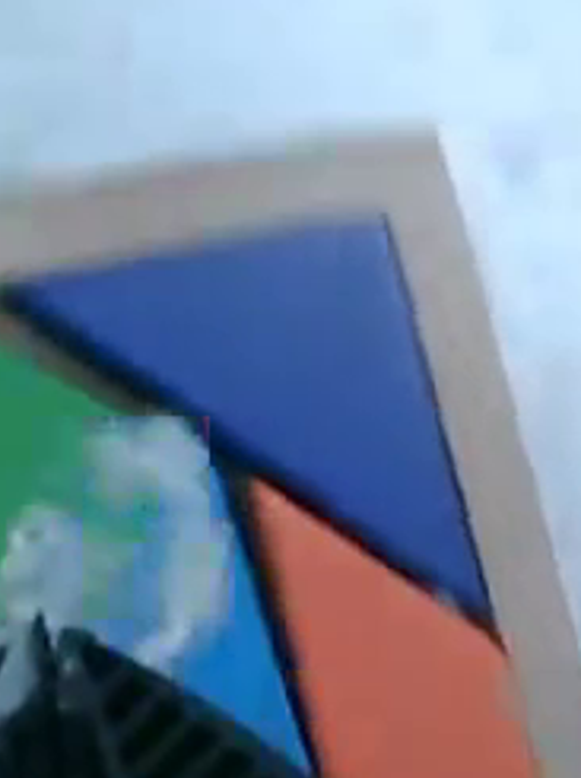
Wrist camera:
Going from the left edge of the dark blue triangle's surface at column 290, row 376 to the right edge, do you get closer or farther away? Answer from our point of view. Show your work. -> Normal (right, down, forward): (0.33, -0.14, -0.93)
Result: Farther away.
